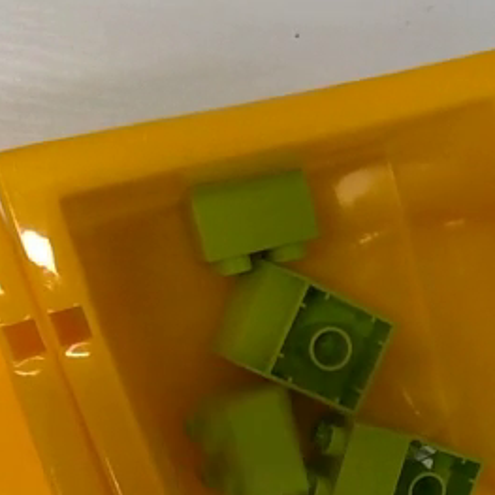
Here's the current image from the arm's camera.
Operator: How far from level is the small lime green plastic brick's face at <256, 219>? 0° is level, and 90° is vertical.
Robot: 9°
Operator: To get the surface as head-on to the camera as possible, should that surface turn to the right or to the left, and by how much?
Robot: turn it 13° left
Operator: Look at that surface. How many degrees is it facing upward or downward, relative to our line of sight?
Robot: 4° down
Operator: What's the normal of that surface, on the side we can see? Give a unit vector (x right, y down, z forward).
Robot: [0.22, 0.11, -0.97]
